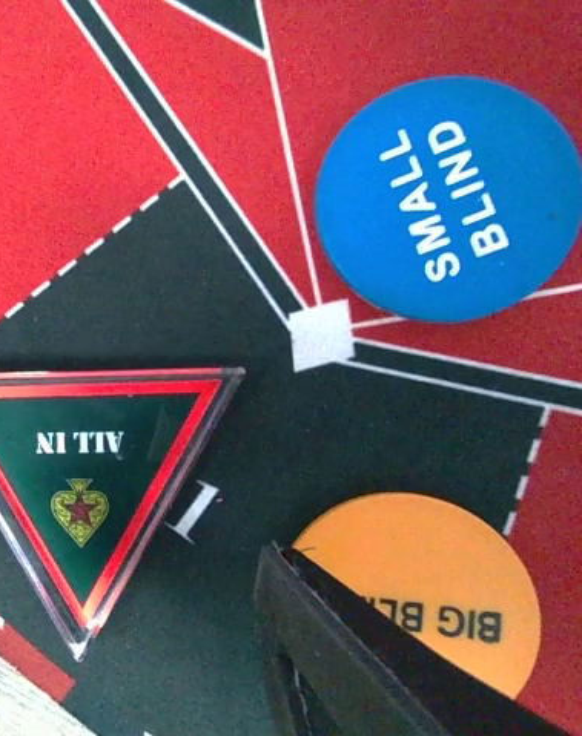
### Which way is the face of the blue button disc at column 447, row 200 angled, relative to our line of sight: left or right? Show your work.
Normal (right, down, forward): (0.16, -0.01, -0.99)
Result: Right.

